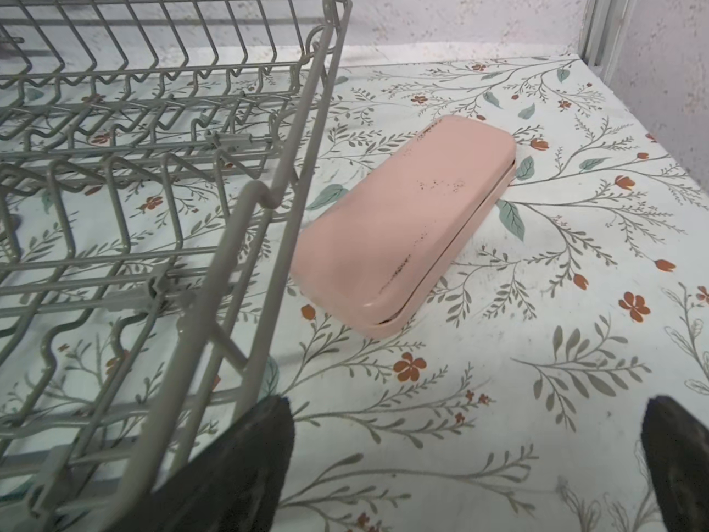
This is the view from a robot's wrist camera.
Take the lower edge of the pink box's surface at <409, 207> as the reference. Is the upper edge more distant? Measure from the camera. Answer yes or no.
yes
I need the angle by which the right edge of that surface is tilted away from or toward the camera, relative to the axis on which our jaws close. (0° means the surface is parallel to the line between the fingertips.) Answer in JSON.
{"direction": "away", "degrees": 3}
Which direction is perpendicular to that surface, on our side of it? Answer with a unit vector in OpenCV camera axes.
[-0.17, -0.62, -0.77]
